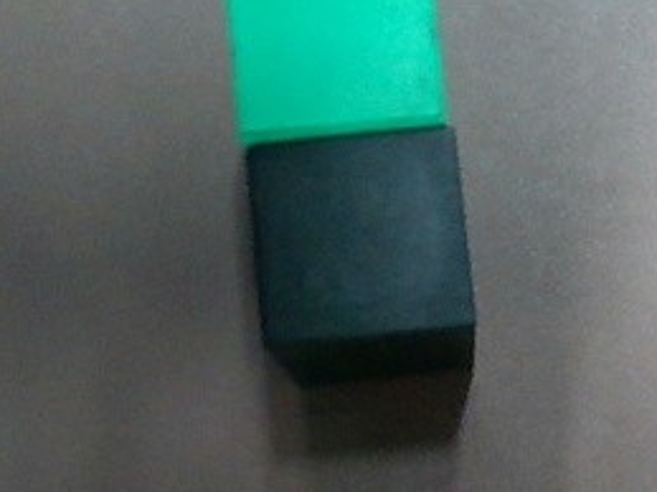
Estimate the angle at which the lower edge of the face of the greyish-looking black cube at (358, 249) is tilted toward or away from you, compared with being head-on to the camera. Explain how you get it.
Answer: Normal (right, down, forward): x=-0.11, y=-0.33, z=-0.94
Result: 19° toward
